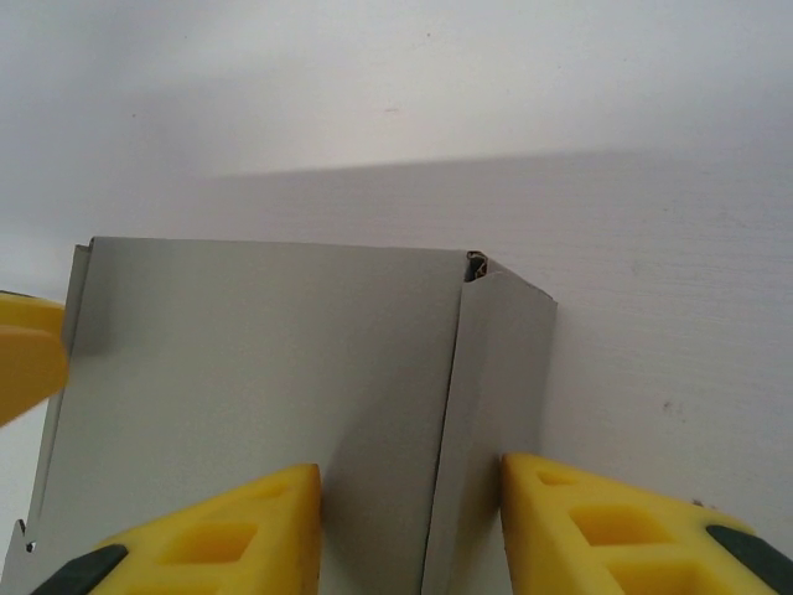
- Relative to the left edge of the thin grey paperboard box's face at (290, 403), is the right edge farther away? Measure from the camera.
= Nope
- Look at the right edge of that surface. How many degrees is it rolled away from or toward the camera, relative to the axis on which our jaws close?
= Toward by 31 deg
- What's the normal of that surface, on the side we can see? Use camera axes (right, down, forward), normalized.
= (-0.53, -0.17, -0.83)
